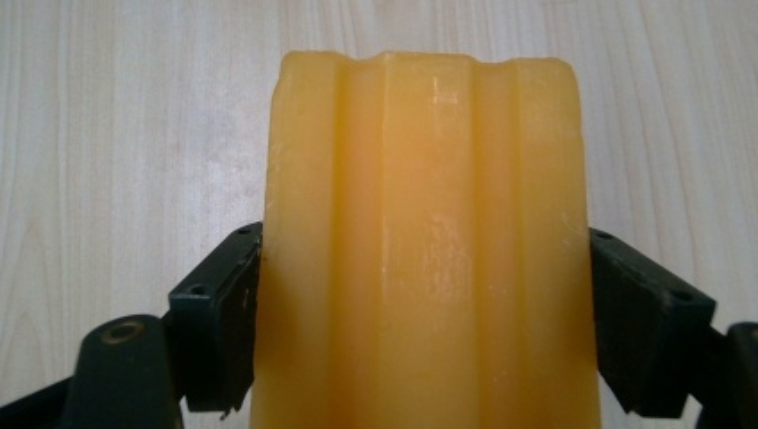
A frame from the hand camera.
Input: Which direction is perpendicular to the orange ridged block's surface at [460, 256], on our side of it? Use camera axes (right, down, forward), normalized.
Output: [0.05, -0.14, -0.99]
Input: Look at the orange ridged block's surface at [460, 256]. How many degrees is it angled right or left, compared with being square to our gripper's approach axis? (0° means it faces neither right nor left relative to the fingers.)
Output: 3 degrees right.
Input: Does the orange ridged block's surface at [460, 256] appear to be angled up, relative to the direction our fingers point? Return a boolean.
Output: True
